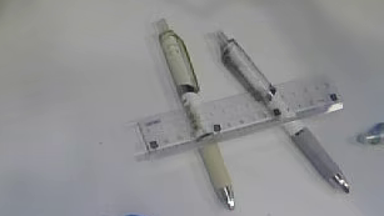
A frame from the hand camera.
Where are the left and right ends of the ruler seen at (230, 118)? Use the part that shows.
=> (134, 145) and (340, 87)
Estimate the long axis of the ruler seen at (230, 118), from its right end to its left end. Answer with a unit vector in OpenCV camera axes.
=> [-0.80, 0.20, -0.57]
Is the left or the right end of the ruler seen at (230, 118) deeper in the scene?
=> the right end
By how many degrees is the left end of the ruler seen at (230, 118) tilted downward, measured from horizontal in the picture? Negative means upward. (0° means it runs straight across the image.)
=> 16
